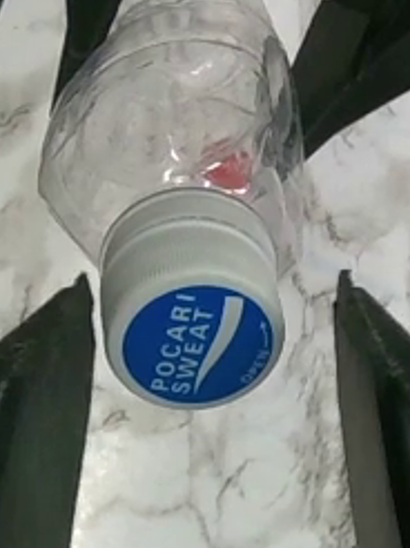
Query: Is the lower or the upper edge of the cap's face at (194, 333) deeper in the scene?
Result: The lower edge
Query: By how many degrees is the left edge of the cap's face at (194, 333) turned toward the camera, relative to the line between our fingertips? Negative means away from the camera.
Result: 8
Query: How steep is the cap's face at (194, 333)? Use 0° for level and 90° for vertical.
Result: 31°
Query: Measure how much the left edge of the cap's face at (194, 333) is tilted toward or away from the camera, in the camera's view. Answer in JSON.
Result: {"direction": "toward", "degrees": 7}
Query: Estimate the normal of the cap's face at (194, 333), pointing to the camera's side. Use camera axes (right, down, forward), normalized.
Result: [0.11, 0.53, -0.84]
